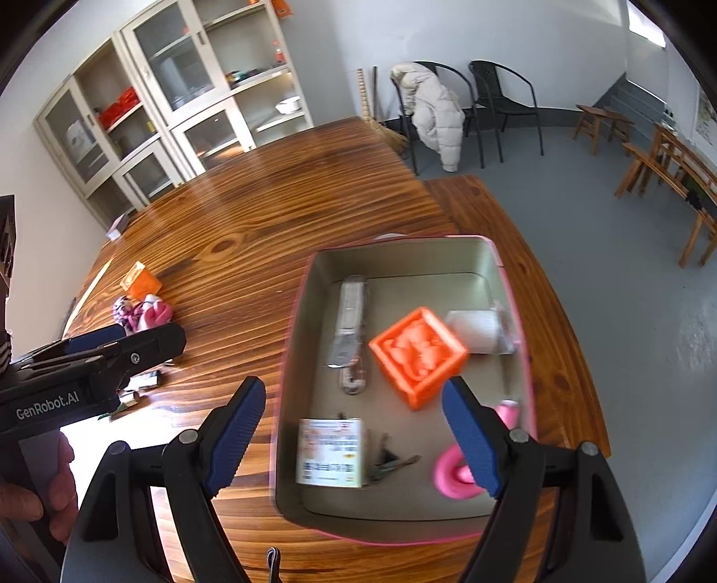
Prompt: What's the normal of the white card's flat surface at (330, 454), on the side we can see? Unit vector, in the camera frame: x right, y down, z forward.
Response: (-0.19, -0.58, -0.79)

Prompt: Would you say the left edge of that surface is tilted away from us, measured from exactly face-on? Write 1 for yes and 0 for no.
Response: 1

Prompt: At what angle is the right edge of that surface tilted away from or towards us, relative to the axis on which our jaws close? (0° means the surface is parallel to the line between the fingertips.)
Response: 12° towards

